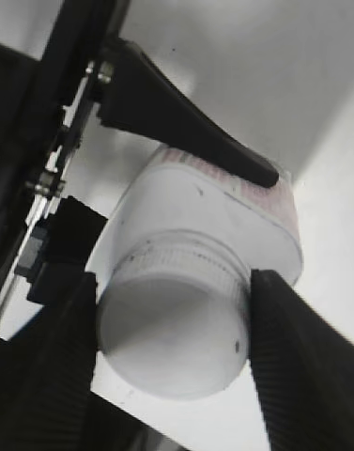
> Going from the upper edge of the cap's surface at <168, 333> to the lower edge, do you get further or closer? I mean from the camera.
Further.
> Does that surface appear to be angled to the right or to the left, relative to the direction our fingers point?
To the left.
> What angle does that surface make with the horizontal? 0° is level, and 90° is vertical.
4°.
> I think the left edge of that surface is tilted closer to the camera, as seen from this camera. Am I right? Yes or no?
No.
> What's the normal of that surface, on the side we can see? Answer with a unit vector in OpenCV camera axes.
[-0.17, 0.35, -0.92]
